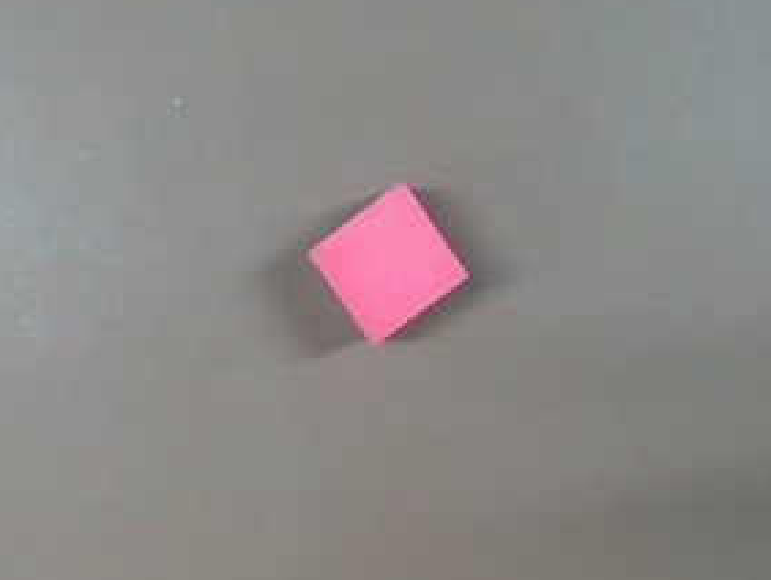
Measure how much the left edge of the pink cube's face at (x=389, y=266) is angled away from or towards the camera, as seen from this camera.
0°
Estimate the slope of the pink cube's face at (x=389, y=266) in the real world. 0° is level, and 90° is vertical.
4°
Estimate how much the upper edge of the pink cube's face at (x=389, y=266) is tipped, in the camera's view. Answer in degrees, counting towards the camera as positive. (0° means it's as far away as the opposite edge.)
2
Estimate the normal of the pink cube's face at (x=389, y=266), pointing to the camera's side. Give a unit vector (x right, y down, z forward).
(-0.01, 0.05, -1.00)
